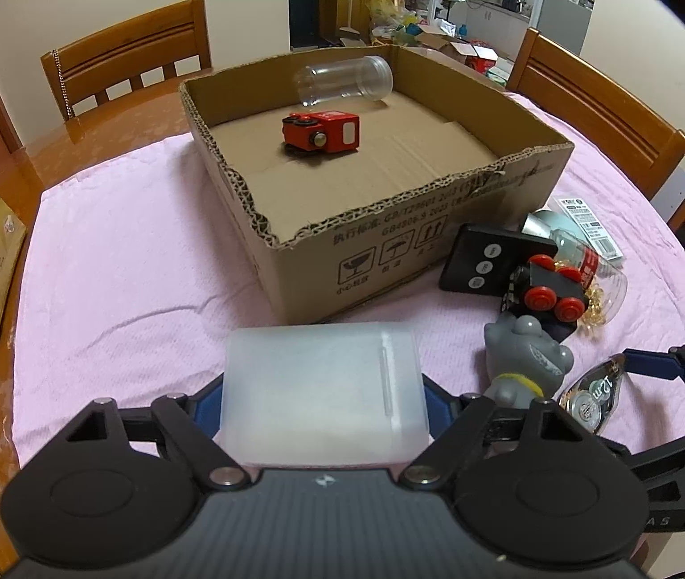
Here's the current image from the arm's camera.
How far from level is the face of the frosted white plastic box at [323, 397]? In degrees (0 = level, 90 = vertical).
8°

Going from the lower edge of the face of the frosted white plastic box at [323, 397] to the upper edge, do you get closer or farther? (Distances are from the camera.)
farther

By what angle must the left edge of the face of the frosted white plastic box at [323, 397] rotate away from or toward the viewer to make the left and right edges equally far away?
turn it toward the viewer by 7°

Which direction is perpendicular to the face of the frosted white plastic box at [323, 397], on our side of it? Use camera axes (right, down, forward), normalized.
x=-0.07, y=-0.59, z=-0.80

